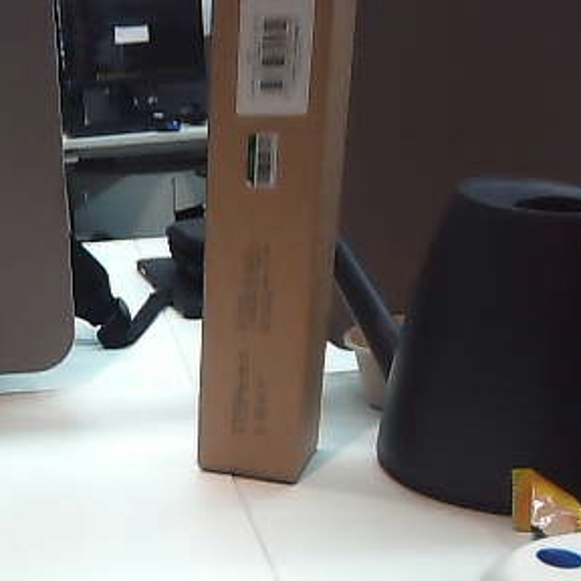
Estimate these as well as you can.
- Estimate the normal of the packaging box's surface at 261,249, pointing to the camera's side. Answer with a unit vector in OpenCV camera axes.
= [-0.28, 0.19, -0.94]
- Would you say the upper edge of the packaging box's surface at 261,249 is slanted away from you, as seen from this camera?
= No.
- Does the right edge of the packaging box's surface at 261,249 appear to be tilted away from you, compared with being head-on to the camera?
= No.
